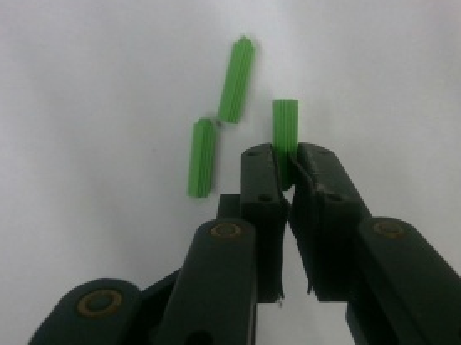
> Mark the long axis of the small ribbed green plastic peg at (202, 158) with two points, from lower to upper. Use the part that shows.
(198, 197) and (205, 119)
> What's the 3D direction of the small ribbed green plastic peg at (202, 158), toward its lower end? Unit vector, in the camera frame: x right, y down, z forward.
[-0.10, 0.98, 0.16]
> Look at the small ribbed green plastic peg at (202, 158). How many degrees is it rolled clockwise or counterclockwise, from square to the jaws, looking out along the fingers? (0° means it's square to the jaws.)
CW by 6°
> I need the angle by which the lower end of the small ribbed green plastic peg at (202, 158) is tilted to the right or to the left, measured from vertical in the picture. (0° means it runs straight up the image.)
left by 5°
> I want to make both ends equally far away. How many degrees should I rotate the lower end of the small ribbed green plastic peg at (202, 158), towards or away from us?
turn it towards us by 8°
